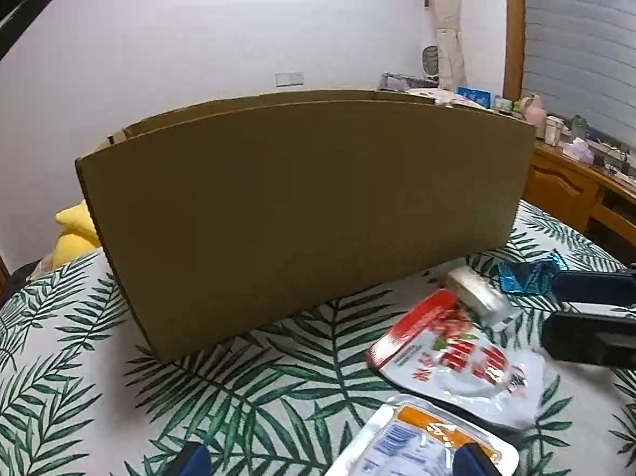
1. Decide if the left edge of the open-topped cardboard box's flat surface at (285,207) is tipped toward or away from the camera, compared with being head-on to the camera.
toward
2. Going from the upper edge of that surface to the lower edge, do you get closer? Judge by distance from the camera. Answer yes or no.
no
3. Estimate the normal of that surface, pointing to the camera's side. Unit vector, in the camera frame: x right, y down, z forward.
[0.46, 0.44, -0.77]
